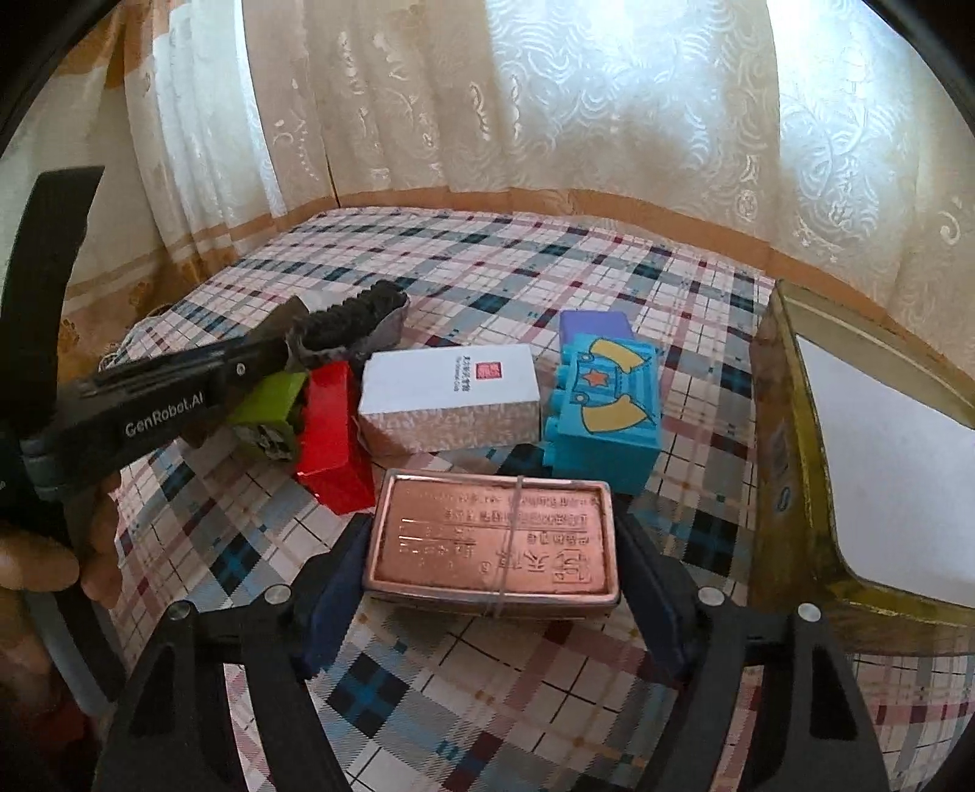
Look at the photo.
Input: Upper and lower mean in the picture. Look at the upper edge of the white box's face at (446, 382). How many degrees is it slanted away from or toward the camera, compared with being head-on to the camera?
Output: 47° away
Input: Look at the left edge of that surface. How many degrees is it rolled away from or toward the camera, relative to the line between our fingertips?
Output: 4° away
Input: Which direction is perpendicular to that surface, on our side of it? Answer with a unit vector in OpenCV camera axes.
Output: (-0.07, -0.70, -0.72)
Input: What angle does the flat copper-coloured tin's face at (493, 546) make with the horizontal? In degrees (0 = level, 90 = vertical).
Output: 4°
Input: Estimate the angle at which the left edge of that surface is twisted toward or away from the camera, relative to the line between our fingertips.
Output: 0°
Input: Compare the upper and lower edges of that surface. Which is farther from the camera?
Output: Upper
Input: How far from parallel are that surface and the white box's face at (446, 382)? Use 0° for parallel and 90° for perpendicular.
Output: 4°
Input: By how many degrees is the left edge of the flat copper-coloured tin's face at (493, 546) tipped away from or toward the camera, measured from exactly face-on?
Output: 0°
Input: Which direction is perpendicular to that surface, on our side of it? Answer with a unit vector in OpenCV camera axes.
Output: (-0.01, -0.71, -0.71)
